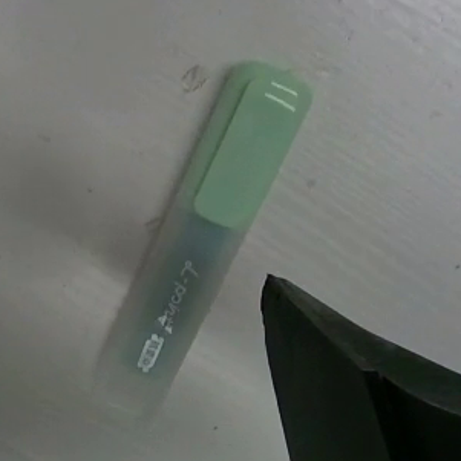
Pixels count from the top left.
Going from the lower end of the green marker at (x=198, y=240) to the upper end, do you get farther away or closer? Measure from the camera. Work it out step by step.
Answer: Ends: upper (x=280, y=69); lower (x=116, y=409)
Axis, lower to upper (right, down, forward): [0.42, -0.83, -0.36]
Result: closer
